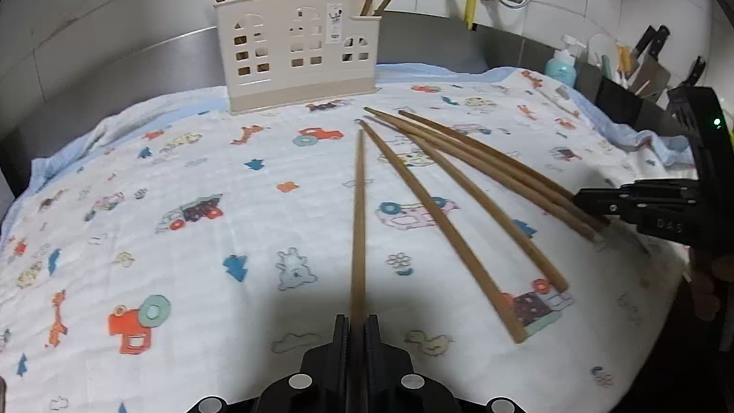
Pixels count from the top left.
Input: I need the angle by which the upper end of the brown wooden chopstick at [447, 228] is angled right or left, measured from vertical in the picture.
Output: 36° left
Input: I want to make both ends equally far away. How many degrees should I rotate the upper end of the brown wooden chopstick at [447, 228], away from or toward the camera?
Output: Turn it 42° toward the camera
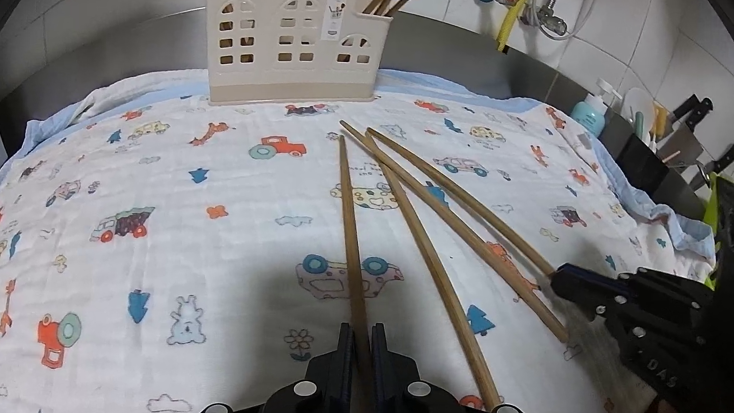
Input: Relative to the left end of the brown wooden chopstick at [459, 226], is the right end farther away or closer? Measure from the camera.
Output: Closer
